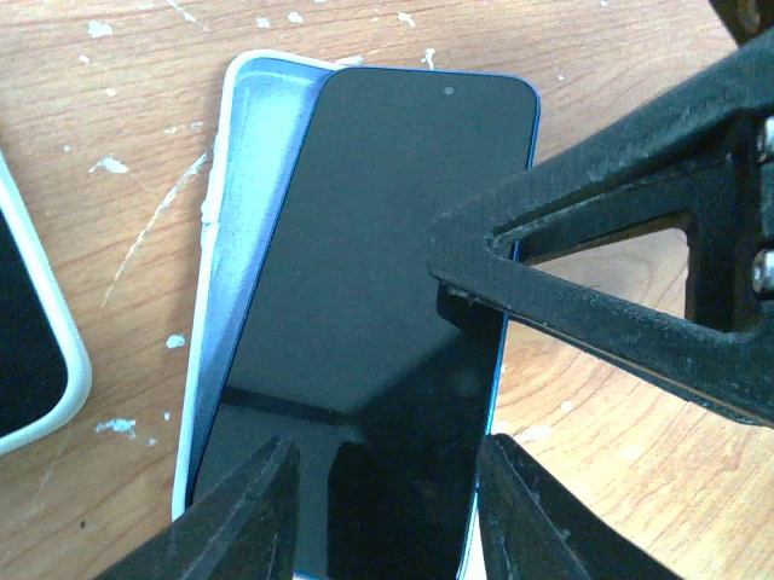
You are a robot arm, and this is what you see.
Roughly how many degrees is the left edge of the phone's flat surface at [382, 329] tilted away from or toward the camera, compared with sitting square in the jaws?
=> away from the camera by 6 degrees
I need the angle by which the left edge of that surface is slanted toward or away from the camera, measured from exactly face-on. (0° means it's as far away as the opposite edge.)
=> away from the camera by 7 degrees
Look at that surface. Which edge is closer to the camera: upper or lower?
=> the lower edge
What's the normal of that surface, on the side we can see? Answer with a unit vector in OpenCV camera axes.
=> [-0.12, -0.36, -0.93]
